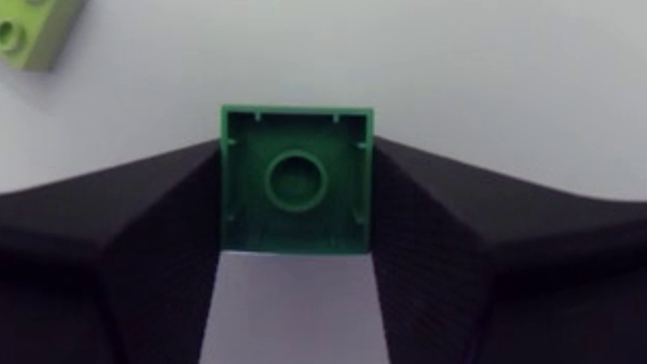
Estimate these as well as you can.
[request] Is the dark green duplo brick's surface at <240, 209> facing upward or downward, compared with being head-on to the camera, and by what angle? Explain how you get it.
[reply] Normal (right, down, forward): x=0.07, y=0.20, z=-0.98
Result: down by 15 degrees
